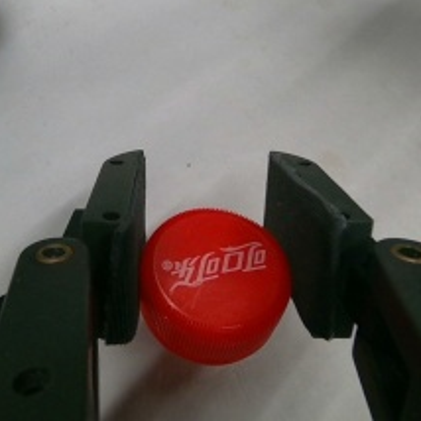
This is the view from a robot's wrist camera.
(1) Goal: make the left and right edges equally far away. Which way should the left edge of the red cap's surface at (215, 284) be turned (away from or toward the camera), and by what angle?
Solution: turn it away from the camera by 11 degrees
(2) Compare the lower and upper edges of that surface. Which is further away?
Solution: the upper edge
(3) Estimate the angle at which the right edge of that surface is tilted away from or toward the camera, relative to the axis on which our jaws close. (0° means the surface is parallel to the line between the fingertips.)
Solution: away from the camera by 6 degrees
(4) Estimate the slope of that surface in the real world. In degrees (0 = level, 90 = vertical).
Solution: 6 degrees
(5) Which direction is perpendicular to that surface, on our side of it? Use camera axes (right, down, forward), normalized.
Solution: [0.16, -0.55, -0.82]
